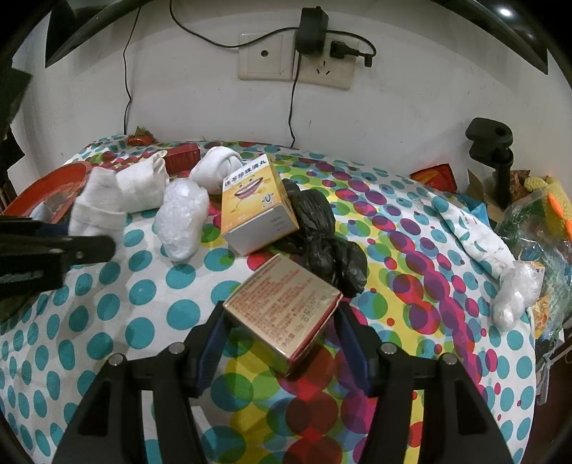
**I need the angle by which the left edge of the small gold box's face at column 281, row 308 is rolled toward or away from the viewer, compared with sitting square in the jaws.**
Toward by 2°

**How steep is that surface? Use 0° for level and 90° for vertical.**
3°

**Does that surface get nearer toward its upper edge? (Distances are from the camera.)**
No

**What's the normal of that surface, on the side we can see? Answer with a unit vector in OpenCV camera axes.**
x=0.05, y=-0.71, z=-0.71

